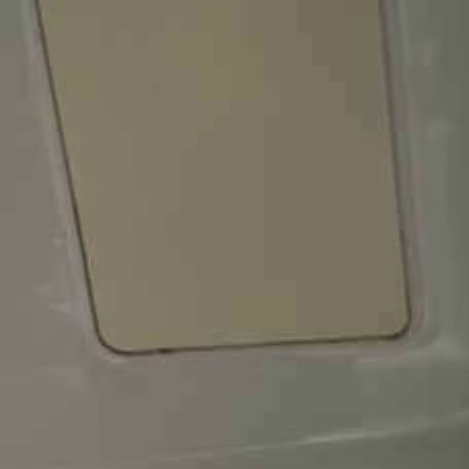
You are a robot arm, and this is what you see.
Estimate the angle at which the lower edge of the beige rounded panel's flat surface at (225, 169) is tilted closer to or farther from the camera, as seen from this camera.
0 degrees
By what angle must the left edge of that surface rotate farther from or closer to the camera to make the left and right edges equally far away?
Turn it farther from the camera by 5 degrees
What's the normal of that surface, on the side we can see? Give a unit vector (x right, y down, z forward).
[0.10, 0.05, -0.99]
